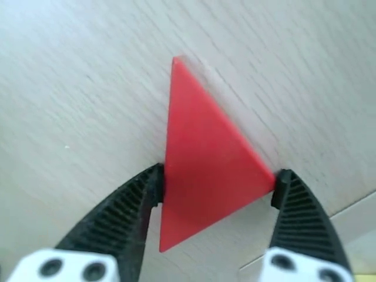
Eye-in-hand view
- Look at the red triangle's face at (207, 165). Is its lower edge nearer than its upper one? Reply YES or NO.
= NO
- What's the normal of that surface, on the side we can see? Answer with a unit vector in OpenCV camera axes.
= (-0.04, 0.44, -0.90)
